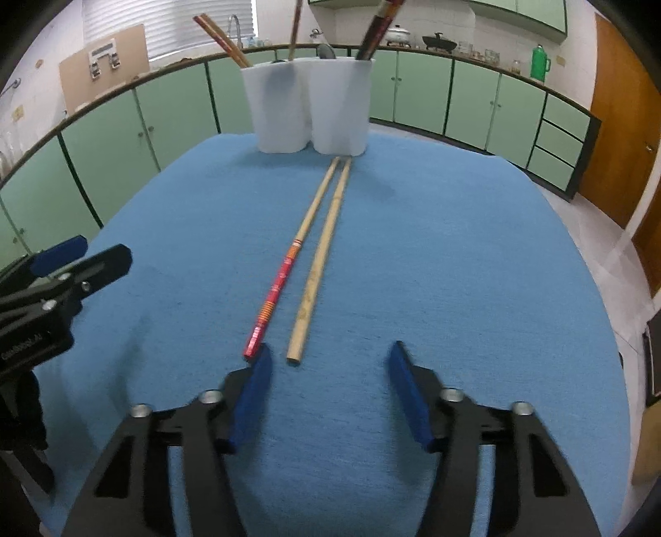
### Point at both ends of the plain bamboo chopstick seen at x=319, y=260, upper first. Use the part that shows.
x=350, y=157 and x=291, y=364

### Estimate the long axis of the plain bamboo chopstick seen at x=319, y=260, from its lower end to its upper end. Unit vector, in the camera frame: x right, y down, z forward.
x=0.17, y=-0.73, z=0.66

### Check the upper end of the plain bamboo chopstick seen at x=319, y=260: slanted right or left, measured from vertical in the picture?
right

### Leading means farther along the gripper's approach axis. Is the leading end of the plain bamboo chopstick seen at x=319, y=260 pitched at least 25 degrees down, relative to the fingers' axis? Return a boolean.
false

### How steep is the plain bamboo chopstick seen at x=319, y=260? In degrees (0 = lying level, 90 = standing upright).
0 degrees

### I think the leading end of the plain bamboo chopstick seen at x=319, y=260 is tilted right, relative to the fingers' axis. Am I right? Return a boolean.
true

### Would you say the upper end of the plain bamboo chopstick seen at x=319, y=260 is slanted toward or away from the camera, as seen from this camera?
away

